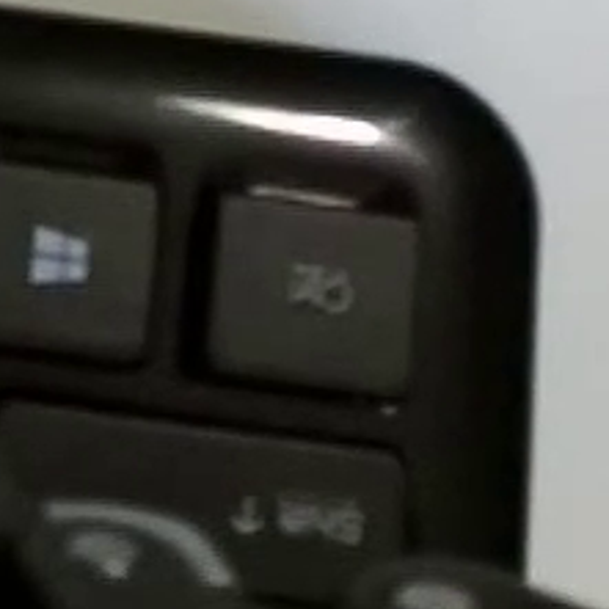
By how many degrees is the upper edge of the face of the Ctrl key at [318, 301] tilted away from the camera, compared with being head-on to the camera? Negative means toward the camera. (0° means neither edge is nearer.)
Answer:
10
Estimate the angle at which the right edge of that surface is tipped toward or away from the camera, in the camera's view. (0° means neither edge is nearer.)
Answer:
Away by 25 deg.
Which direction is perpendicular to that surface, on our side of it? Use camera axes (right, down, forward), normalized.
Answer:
[0.41, -0.16, -0.90]
